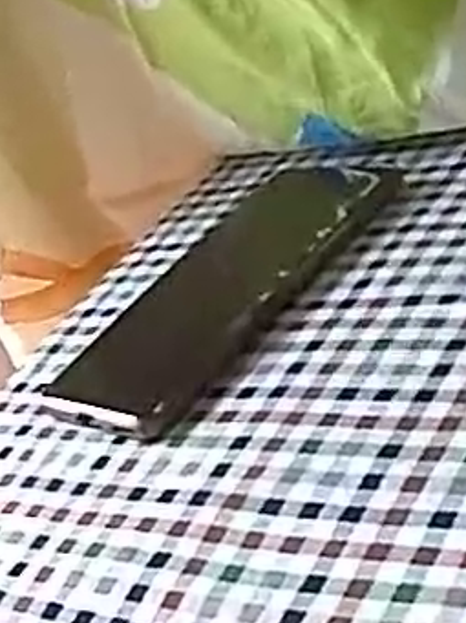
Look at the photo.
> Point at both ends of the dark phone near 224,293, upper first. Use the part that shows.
377,145 and 80,447
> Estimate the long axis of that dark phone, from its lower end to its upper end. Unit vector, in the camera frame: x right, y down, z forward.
x=0.62, y=-0.59, z=0.52
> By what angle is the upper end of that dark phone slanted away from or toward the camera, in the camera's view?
33 degrees away
